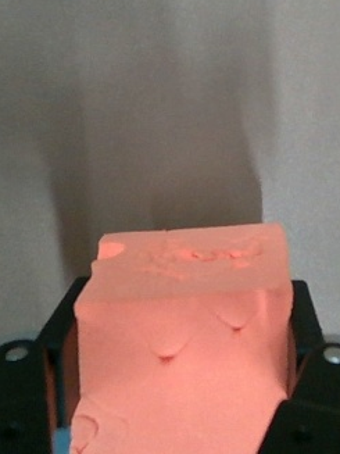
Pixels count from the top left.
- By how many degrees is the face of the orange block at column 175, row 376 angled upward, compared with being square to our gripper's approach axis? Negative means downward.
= -1
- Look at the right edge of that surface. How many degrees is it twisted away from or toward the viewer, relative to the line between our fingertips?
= Away by 2°
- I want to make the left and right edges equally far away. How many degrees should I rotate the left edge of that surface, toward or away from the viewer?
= Turn it toward the viewer by 3°
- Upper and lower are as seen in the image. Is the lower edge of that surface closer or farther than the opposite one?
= Farther
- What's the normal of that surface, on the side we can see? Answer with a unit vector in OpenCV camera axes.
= x=-0.06, y=0.29, z=-0.96
